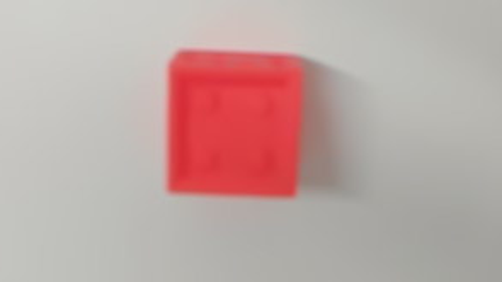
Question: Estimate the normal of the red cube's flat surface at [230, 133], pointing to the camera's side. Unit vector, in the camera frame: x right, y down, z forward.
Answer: [0.01, 0.14, -0.99]

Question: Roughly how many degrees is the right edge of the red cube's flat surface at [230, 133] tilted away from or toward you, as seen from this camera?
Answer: 1° toward.

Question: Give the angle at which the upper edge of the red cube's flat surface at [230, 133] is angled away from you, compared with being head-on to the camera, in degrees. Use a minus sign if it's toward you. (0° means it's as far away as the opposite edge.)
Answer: -7

